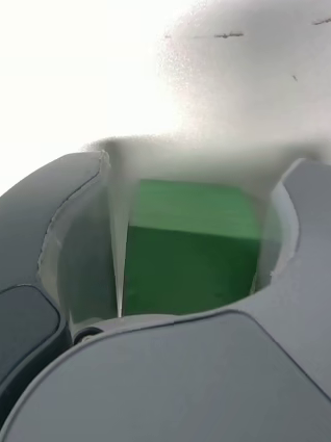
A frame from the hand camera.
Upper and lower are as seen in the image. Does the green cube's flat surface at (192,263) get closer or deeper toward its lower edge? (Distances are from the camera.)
deeper

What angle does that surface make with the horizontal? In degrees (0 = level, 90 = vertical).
5°

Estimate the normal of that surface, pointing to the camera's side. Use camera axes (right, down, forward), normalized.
(-0.04, 0.40, -0.92)

